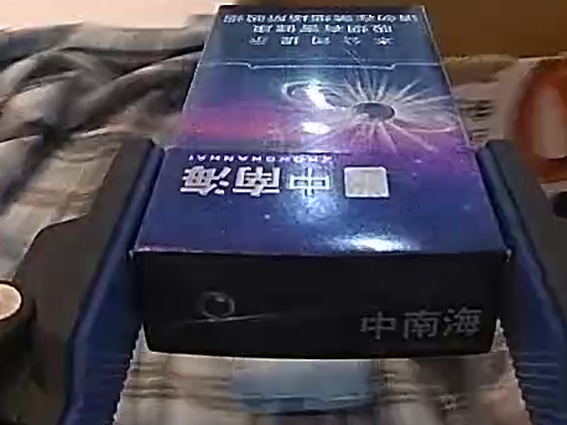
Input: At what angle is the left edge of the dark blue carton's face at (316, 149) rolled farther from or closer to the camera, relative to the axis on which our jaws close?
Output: 1° closer to the camera.
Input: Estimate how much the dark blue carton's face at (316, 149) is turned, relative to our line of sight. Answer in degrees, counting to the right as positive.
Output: 2
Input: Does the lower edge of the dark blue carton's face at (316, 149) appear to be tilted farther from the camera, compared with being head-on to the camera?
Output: No.
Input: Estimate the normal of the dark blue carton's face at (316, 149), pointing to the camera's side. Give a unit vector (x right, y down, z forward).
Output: (0.00, -0.79, -0.61)
